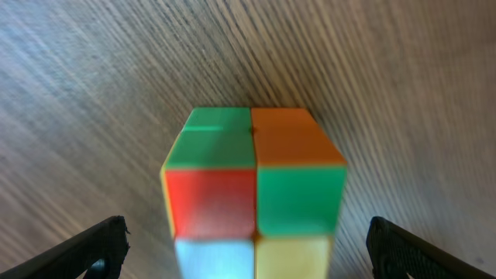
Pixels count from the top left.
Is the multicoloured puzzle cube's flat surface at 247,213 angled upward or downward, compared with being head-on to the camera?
Down
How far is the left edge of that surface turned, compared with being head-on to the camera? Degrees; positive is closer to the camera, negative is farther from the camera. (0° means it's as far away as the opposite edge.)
2
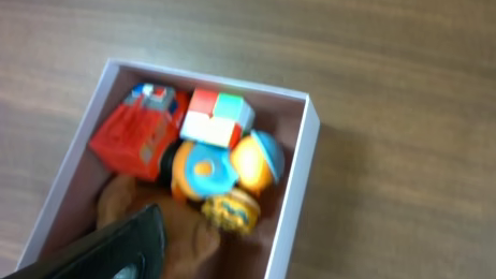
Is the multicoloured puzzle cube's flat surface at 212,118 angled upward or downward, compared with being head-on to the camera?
Up
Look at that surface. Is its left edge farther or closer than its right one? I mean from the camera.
Farther
